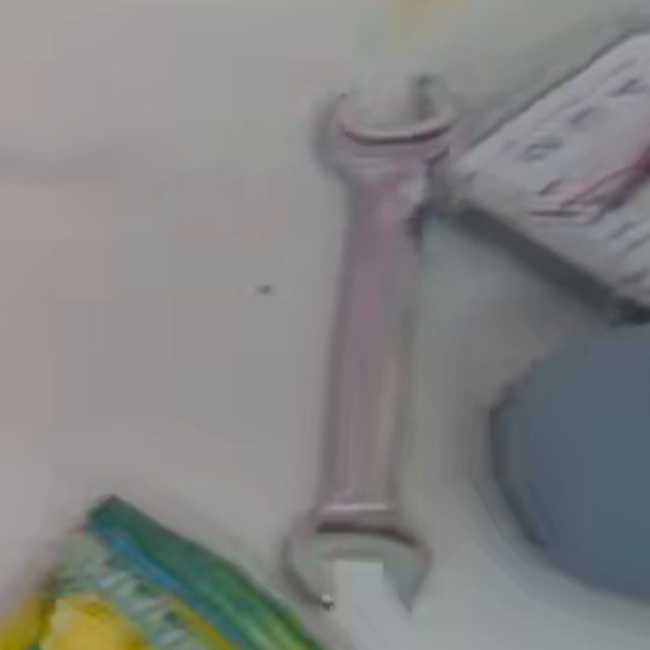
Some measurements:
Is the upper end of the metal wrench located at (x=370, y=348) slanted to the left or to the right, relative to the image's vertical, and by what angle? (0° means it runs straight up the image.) to the right by 6°
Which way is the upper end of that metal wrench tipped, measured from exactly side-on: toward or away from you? away from me
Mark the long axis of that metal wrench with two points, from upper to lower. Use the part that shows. (x=398, y=80) and (x=343, y=607)
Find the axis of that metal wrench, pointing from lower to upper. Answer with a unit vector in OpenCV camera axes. (0.06, -0.86, 0.51)
